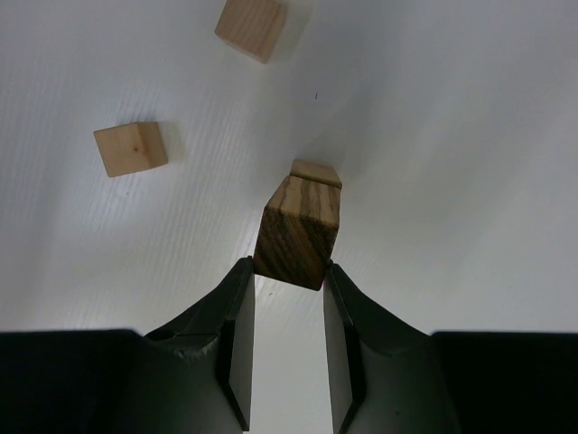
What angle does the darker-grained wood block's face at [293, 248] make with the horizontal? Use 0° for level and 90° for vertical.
5 deg
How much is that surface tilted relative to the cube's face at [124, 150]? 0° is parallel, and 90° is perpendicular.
7 deg
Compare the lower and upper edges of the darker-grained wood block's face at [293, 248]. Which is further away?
the lower edge
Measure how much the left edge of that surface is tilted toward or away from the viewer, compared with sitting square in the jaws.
8 deg away from the viewer
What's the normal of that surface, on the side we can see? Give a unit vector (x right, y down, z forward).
(-0.14, 0.30, -0.94)
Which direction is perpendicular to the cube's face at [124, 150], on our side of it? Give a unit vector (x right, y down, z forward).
(-0.03, 0.26, -0.96)
